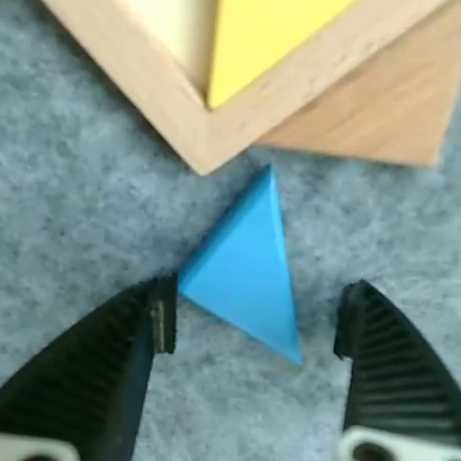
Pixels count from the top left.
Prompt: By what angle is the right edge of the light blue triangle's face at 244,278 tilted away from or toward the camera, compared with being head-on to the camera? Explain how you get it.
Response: Normal (right, down, forward): (-0.06, 0.39, -0.92)
Result: 2° toward

